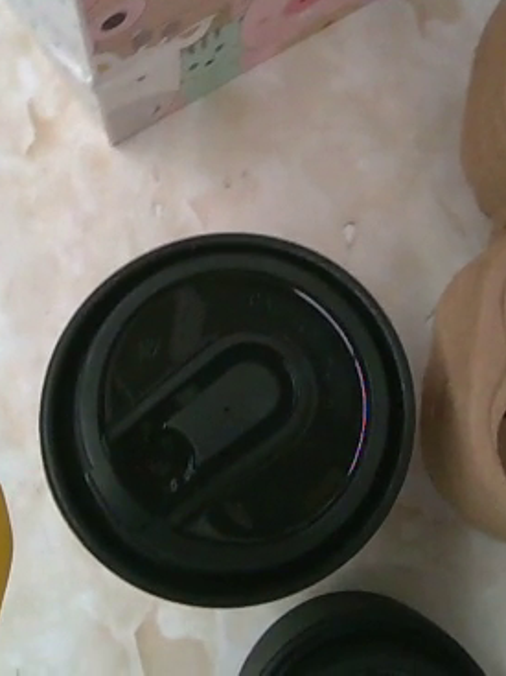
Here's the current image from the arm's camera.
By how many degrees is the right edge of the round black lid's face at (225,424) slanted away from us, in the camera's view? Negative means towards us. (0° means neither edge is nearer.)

4

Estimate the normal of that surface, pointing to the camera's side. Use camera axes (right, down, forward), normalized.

x=0.10, y=-0.14, z=-0.99

